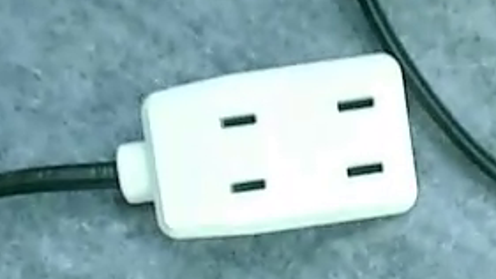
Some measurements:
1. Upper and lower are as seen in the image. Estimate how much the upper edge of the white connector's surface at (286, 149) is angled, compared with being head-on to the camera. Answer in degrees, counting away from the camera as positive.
0
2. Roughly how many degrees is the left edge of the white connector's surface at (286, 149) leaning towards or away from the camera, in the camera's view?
Away from the camera by 7 degrees
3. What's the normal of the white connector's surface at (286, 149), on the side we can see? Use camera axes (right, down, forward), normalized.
x=-0.17, y=-0.01, z=-0.99
